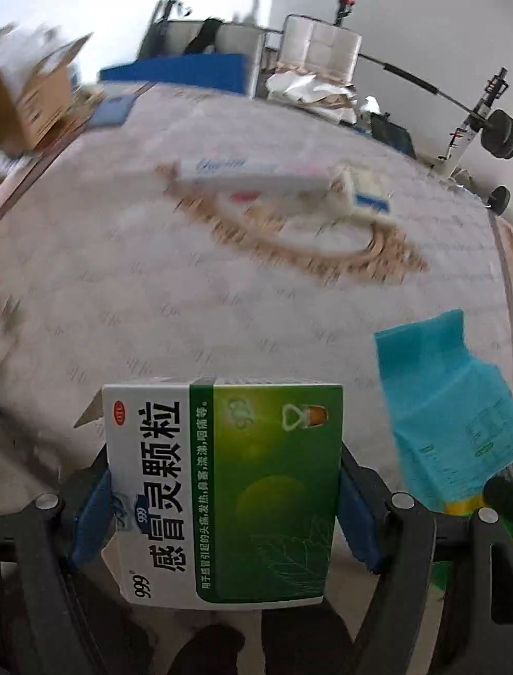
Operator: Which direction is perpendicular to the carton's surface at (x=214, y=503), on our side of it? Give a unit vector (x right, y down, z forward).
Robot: [0.06, -0.12, -0.99]
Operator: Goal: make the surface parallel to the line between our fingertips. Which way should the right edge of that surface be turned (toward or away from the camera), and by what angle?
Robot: Turn it away from the camera by 3 deg
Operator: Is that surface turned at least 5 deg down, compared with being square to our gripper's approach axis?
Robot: No
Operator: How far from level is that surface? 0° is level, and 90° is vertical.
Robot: 17 deg
